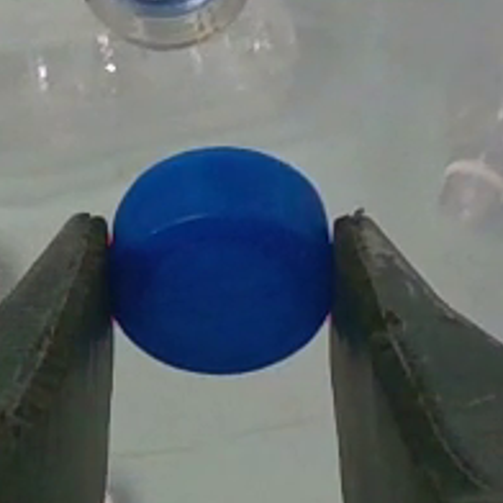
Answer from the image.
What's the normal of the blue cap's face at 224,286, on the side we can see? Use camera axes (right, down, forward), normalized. (0.06, 0.57, -0.82)
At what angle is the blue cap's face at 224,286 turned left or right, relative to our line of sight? 3 deg right.
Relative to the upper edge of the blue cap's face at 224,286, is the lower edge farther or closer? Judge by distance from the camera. Farther.
